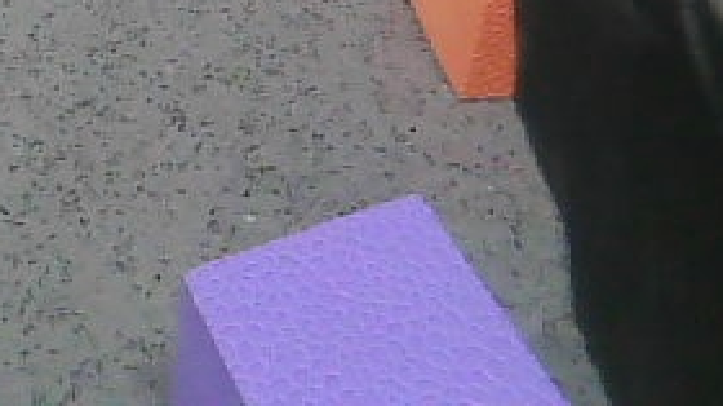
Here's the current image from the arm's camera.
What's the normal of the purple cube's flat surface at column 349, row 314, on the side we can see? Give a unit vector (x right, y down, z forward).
x=0.15, y=-0.61, z=-0.78
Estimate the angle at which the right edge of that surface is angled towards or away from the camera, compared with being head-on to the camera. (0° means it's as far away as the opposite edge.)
away by 10 degrees
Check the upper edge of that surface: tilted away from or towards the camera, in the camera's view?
away
